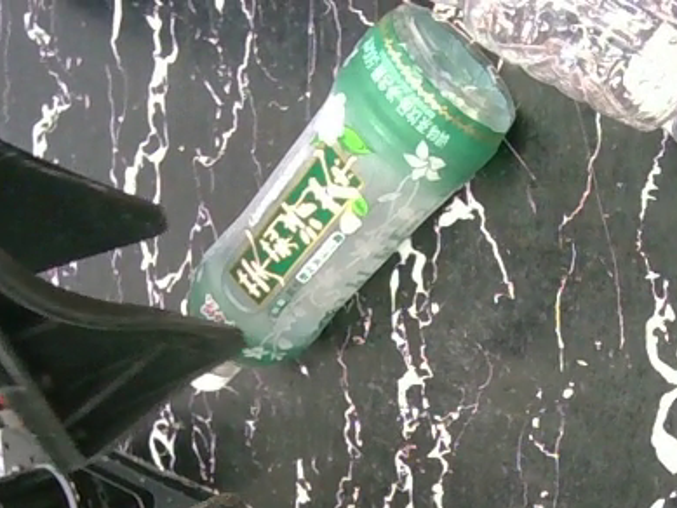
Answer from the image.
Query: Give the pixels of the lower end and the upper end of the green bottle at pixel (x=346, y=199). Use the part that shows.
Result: (x=227, y=347) and (x=471, y=44)
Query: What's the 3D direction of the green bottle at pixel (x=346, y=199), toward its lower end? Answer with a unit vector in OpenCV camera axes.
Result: (-0.54, 0.63, 0.57)
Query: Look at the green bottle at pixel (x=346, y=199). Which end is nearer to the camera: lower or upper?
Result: the upper end
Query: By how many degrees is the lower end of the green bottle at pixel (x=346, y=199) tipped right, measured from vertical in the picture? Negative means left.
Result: -39
